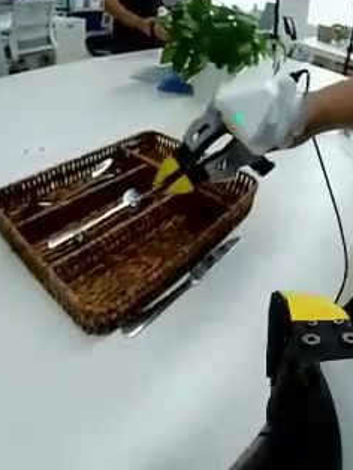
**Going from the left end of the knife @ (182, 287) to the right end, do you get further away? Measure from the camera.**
yes

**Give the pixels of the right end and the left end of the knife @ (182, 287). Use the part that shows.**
(236, 235) and (124, 334)

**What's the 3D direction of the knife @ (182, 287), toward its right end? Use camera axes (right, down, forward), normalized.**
[0.62, -0.47, 0.63]

